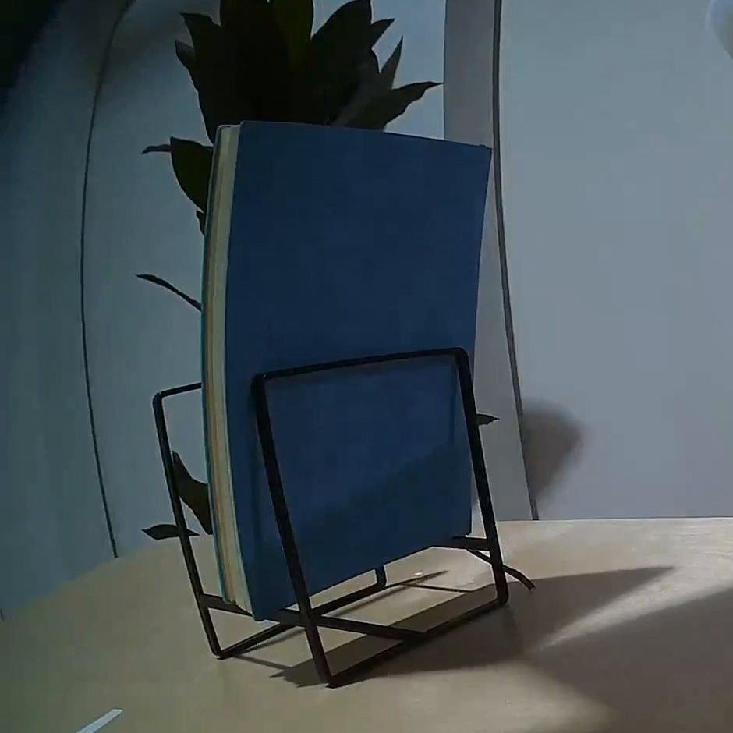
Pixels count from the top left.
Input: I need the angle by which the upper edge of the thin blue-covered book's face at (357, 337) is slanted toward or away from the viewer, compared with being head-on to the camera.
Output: 11° toward the viewer
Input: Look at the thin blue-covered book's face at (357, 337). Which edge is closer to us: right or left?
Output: the left edge
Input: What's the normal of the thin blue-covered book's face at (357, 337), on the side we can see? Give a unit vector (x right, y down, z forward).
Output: (0.63, 0.16, -0.76)
